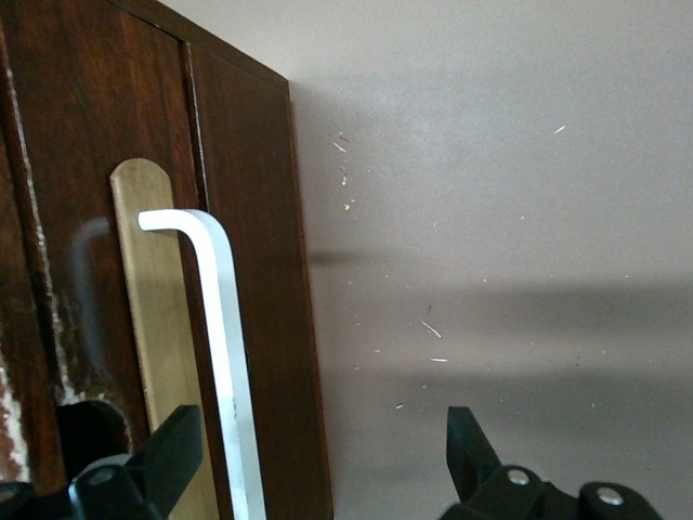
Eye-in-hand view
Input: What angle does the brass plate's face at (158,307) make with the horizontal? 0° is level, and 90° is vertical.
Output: 89°
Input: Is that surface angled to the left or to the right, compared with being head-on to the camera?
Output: right
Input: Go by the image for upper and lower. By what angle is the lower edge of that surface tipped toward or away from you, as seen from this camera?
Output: 1° toward
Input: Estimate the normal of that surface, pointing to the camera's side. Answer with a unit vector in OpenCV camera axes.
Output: (0.93, -0.07, -0.35)
